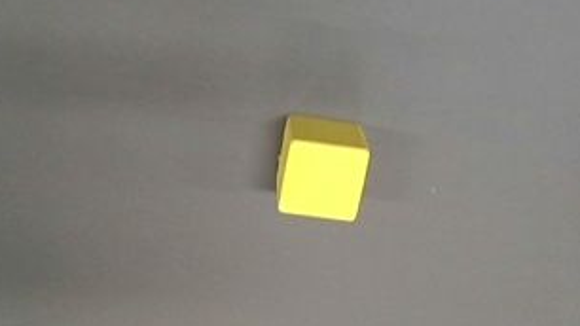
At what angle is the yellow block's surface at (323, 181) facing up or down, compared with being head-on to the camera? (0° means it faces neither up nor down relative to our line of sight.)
23 degrees down.
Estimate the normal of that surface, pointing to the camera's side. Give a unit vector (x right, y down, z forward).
x=0.02, y=0.37, z=-0.93
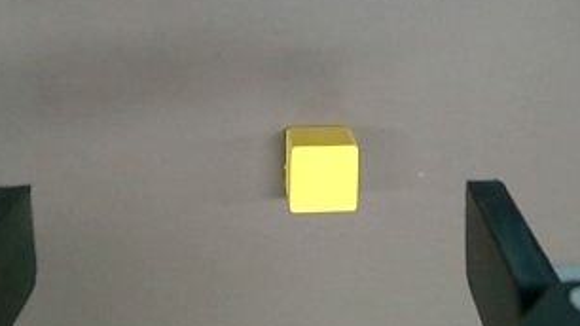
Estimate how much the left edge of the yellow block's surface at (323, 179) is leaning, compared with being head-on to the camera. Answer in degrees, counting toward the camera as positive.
6
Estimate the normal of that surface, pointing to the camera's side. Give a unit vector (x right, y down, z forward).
x=0.06, y=0.32, z=-0.95
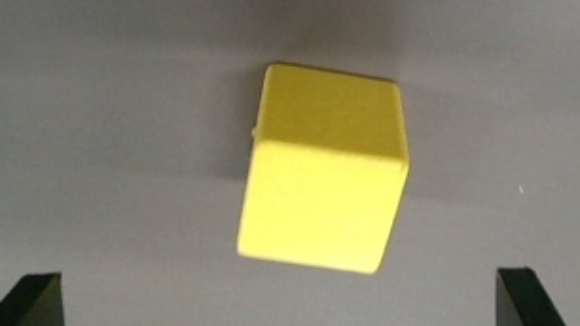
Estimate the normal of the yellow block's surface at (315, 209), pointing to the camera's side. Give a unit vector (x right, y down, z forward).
x=-0.06, y=0.61, z=-0.79
